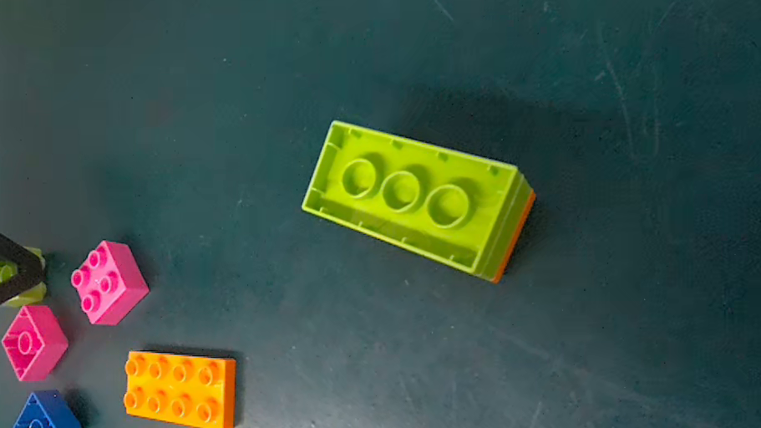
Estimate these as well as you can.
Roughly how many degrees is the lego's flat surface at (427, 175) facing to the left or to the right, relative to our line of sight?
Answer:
left by 13°
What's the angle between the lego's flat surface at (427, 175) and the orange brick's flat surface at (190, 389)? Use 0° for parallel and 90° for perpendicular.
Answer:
7°
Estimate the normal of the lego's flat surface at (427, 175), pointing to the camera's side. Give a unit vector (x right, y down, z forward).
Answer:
(-0.29, -0.13, -0.95)
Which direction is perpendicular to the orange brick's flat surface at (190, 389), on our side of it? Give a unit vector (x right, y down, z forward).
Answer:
(-0.30, -0.24, -0.92)
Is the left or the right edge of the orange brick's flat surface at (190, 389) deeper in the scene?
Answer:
left
